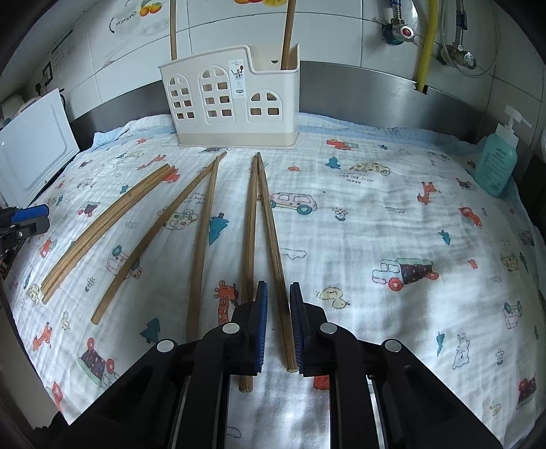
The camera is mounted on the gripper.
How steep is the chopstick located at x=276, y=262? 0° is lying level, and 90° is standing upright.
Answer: 1°
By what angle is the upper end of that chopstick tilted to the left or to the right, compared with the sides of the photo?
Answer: 9° to the left
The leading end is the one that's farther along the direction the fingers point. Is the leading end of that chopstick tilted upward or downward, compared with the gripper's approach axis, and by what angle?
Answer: 35° upward
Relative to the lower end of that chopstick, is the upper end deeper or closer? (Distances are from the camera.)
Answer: deeper
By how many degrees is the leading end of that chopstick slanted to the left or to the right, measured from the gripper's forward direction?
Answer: 10° to the left
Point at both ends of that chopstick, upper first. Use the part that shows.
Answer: x=258, y=152 and x=294, y=371
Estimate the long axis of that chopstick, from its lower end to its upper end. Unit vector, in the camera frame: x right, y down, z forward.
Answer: x=-0.13, y=-0.73, z=0.67
